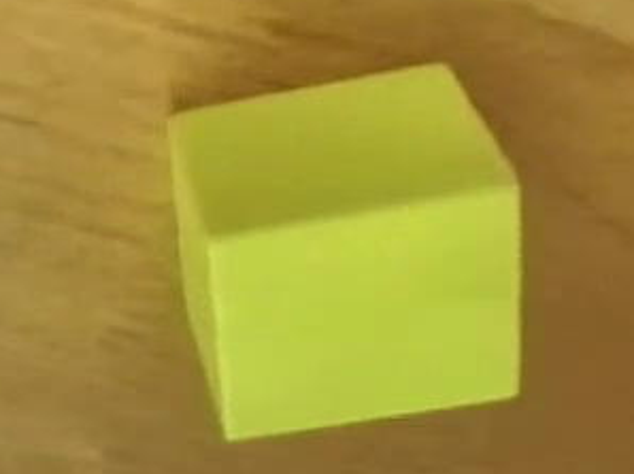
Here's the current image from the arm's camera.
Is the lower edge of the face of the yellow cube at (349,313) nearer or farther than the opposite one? farther
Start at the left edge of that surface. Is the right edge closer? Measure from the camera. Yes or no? no
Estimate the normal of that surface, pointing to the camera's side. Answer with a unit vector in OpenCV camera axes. (0.24, 0.42, -0.87)
